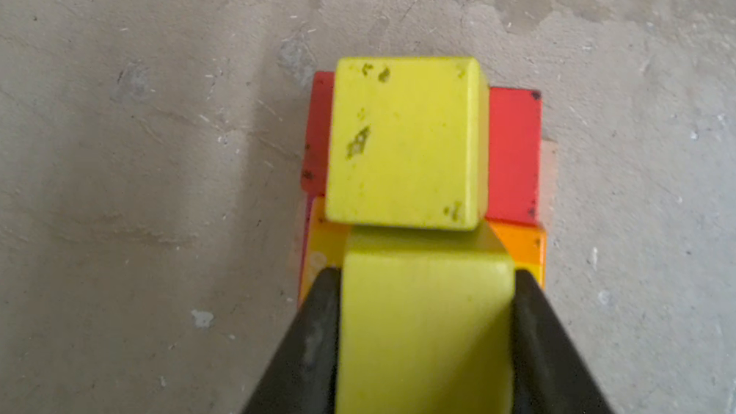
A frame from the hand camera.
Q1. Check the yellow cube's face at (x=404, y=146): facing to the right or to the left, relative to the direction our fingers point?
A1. To the left

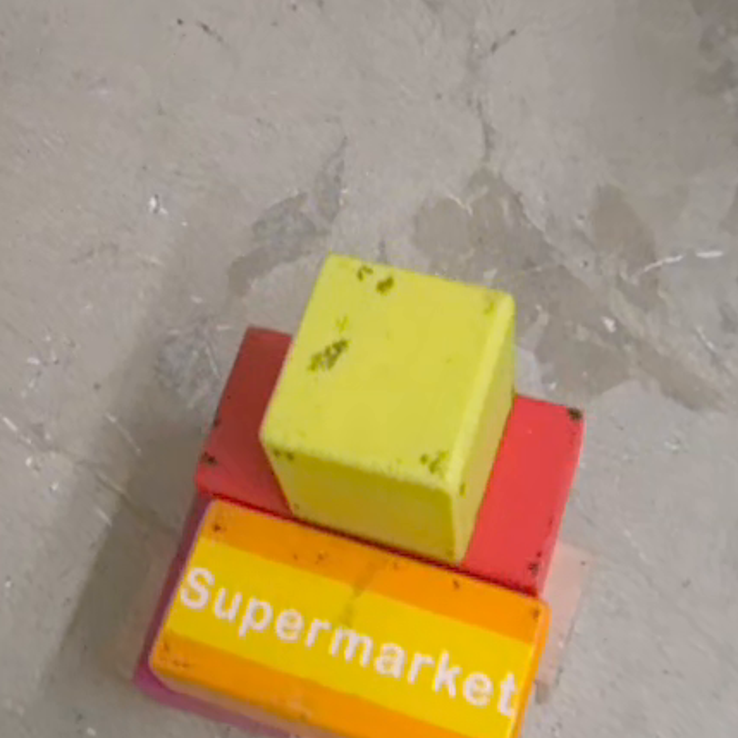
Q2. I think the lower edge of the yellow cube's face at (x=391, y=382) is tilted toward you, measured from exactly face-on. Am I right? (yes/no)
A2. Yes

